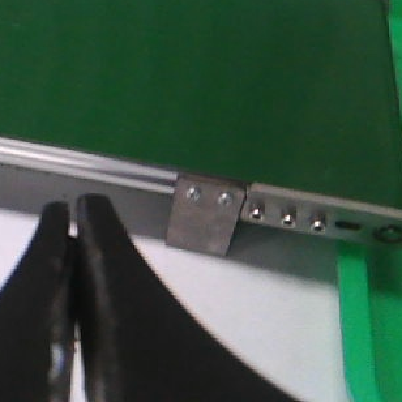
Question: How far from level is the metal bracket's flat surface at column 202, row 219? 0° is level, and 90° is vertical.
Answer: 89 deg

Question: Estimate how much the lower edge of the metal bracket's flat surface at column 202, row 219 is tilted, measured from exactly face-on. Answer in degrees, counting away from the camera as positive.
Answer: 60

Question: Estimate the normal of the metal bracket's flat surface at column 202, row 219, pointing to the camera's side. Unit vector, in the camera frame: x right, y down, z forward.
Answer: [-0.10, 0.85, -0.52]

